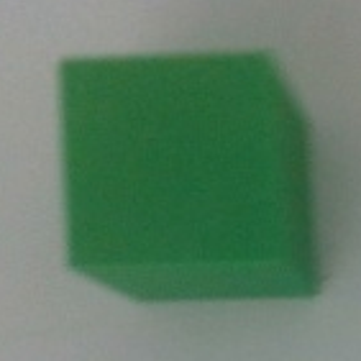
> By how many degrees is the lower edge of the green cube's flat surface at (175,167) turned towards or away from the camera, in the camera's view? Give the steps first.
Normal (right, down, forward): (-0.26, -0.09, -0.96)
Result: Towards by 6°.
